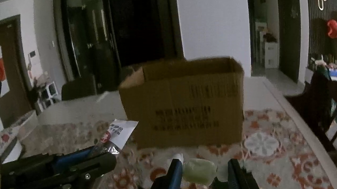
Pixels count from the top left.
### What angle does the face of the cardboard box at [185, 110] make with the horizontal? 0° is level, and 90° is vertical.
88°

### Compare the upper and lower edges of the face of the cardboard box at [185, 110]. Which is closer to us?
Upper

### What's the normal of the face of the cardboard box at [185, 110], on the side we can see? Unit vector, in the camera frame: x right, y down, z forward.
x=-0.20, y=0.43, z=-0.88

